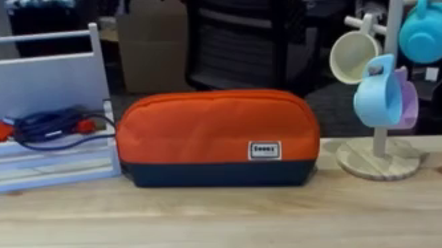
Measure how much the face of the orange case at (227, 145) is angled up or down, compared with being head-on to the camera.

Down by 9°

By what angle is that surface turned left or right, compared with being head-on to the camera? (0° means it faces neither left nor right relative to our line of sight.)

Right by 1°

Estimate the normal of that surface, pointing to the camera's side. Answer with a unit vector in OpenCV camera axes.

(0.00, 0.12, -0.99)

